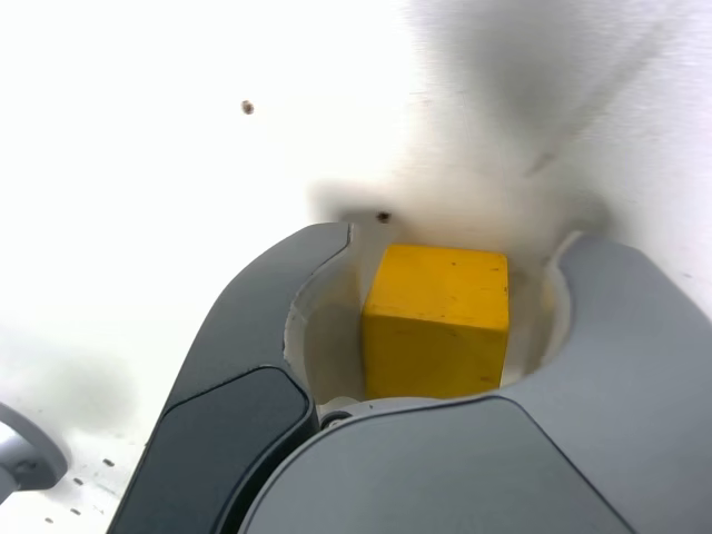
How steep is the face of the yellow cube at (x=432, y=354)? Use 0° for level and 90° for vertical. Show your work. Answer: Normal (right, down, forward): (-0.23, 0.43, -0.87)
Up: (-0.27, 0.53, -0.81)
Result: 7°
